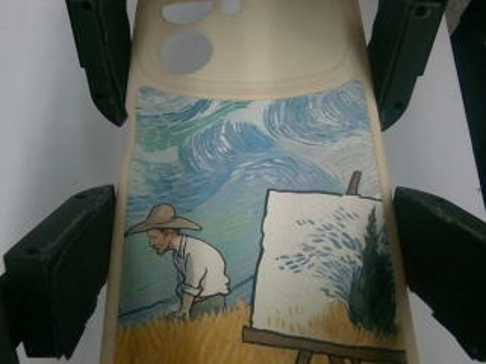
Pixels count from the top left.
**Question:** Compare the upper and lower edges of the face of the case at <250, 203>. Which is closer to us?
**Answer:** lower

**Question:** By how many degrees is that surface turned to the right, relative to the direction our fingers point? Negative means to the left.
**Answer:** 1

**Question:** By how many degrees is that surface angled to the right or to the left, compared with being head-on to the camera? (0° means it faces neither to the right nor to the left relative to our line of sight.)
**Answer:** right by 5°

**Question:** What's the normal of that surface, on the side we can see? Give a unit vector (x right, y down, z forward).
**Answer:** (0.06, -0.32, -0.95)

